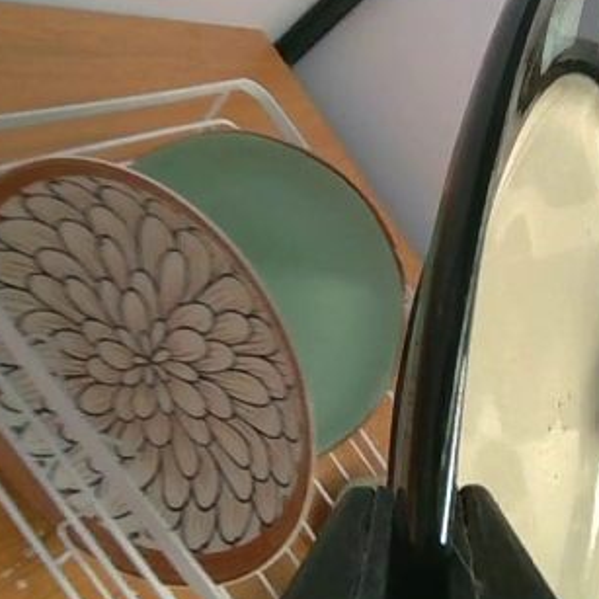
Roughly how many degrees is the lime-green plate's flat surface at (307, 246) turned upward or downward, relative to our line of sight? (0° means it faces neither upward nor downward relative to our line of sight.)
10 degrees down
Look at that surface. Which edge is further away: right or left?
left
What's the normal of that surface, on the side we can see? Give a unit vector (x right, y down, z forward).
[-0.25, 0.23, -0.94]
